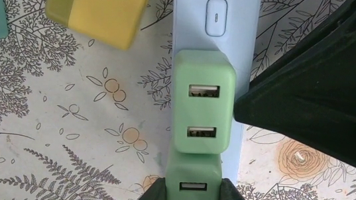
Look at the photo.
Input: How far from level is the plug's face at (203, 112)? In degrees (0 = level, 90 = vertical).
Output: 1°.
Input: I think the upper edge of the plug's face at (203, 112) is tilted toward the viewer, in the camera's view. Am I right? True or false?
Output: True.
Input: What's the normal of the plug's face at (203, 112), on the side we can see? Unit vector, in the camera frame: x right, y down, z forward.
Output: (-0.04, 0.26, -0.96)
